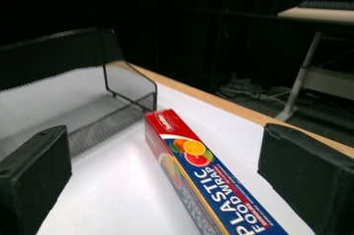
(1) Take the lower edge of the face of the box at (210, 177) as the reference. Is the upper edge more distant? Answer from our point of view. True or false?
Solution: True.
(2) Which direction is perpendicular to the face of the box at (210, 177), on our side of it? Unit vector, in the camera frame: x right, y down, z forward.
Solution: x=0.06, y=-0.84, z=-0.54
